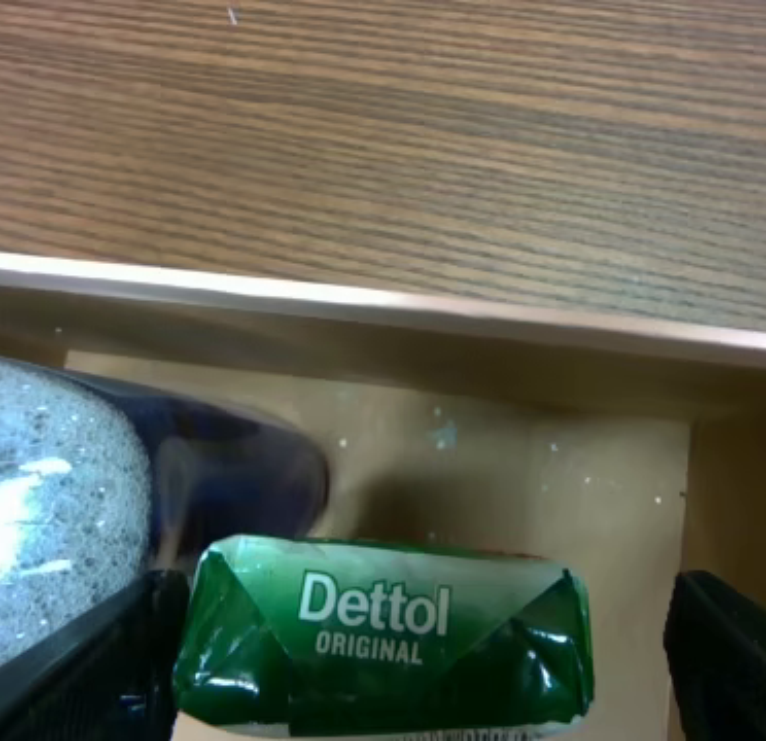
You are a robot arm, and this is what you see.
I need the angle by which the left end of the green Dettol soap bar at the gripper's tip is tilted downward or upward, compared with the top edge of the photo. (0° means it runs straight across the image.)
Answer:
1° up.
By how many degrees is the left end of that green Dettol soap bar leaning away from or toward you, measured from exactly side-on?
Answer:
1° away.
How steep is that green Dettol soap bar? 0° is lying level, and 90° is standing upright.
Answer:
8°.
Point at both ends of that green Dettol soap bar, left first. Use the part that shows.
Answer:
(180, 636) and (590, 644)
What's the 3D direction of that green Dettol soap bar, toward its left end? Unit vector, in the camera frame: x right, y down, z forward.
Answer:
x=-1.00, y=-0.03, z=0.03
